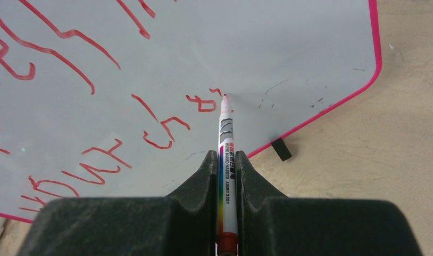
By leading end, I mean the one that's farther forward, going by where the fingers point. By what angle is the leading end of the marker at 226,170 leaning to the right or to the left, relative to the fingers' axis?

left by 1 degree

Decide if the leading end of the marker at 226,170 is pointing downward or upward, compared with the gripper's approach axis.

down

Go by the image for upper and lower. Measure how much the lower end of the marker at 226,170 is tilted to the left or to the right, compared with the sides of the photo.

right by 1 degree

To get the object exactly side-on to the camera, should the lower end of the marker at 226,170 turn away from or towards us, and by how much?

turn it away from us by 56 degrees

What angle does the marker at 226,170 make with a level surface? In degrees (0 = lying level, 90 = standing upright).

37 degrees

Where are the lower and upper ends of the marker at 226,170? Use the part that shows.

228,255 and 225,94

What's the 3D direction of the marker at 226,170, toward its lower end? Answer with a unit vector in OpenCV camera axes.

[-0.02, 0.52, -0.86]

